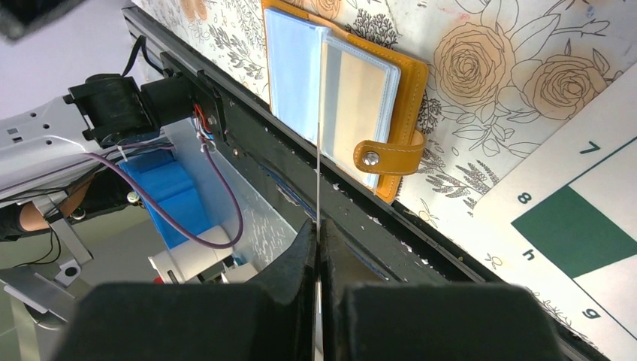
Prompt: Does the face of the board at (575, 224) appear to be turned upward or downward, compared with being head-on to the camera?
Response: down

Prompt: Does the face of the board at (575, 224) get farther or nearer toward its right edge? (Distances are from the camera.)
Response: nearer

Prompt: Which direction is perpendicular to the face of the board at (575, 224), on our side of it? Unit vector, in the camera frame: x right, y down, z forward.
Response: (-0.77, 0.41, -0.48)

